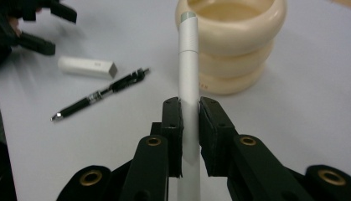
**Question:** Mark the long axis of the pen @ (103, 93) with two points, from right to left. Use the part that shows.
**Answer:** (149, 70) and (50, 120)

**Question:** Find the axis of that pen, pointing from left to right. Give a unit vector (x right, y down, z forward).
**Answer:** [0.87, -0.47, 0.16]

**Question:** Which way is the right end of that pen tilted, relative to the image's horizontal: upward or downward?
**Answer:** Upward.

